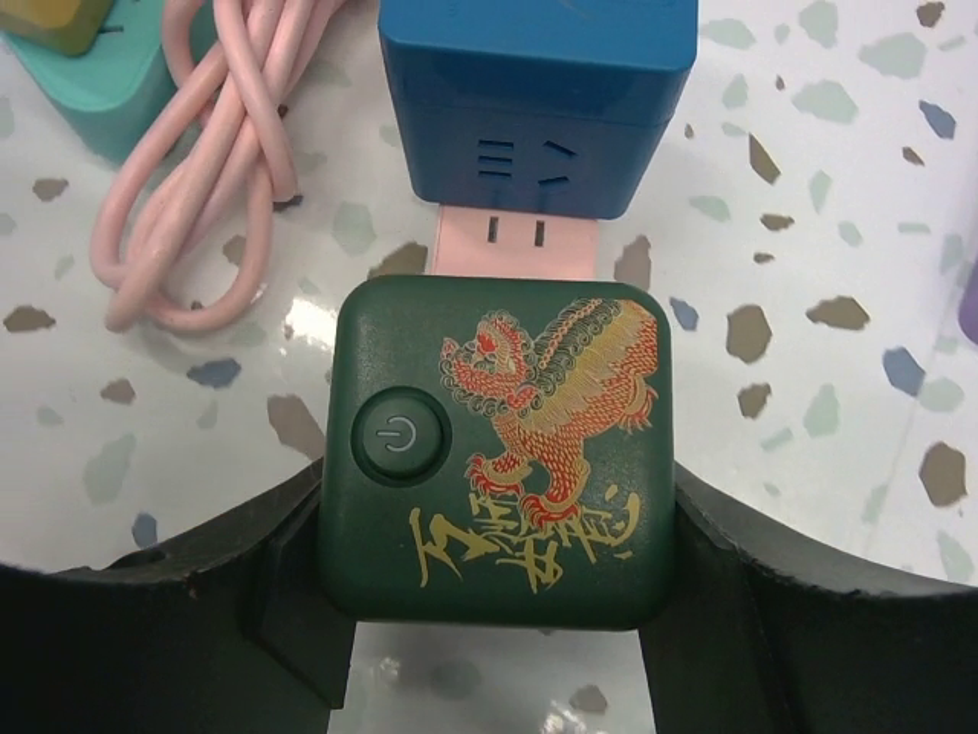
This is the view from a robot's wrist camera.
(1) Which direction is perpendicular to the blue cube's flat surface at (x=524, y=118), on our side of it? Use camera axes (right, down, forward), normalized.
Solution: [-0.08, 0.97, -0.24]
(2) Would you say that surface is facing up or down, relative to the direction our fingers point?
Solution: Down.
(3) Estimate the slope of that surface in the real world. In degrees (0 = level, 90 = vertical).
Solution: 89 degrees.
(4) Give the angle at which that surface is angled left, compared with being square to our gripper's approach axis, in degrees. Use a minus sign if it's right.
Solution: 5
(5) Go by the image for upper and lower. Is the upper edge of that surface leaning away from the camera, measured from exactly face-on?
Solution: Nope.
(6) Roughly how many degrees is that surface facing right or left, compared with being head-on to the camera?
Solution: Left by 6 degrees.
